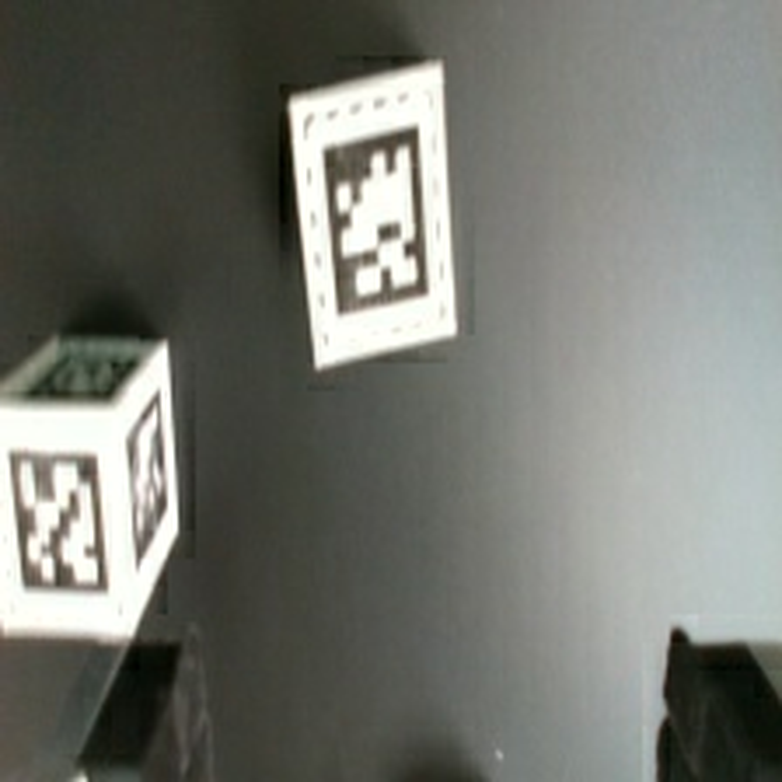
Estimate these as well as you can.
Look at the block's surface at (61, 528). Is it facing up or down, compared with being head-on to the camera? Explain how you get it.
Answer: Normal (right, down, forward): (0.00, 0.30, -0.95)
Result: down
